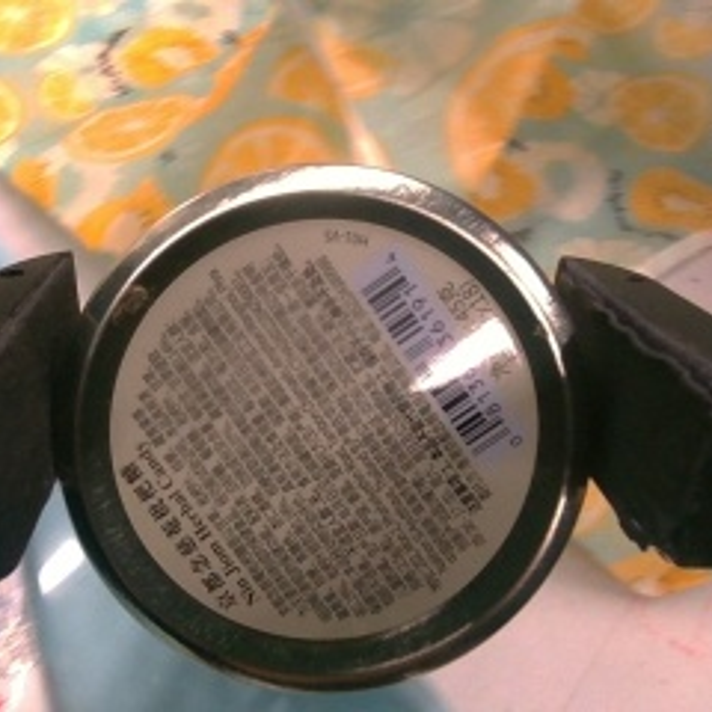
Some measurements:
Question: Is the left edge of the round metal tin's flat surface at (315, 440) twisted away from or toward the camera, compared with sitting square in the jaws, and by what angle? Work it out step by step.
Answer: Normal (right, down, forward): (0.14, 0.03, -0.99)
Line between the fingertips: (0.99, 0.00, 0.13)
Result: 0°

